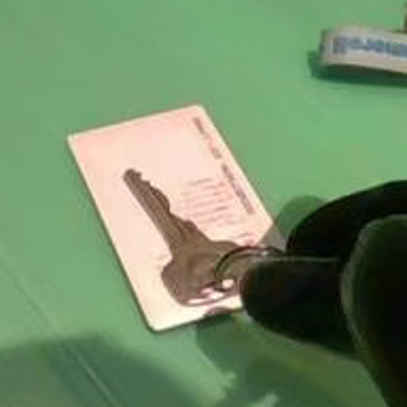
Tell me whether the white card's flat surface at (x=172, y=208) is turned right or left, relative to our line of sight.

Right.

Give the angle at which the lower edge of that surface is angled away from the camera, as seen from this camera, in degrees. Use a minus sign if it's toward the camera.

-38

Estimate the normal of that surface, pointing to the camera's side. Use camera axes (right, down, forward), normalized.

(0.14, -0.62, -0.77)

